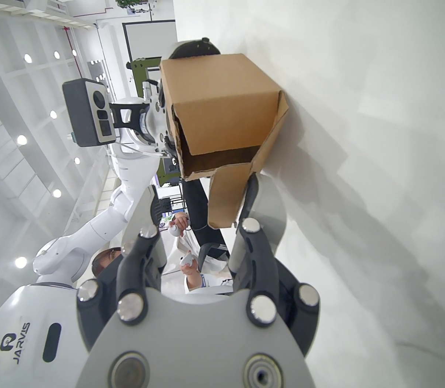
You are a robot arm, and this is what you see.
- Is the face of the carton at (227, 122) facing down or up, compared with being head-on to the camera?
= down
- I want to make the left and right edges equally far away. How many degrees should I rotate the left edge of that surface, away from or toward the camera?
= turn it 19 degrees away from the camera
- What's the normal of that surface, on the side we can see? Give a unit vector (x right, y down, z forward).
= (0.28, 0.61, -0.74)
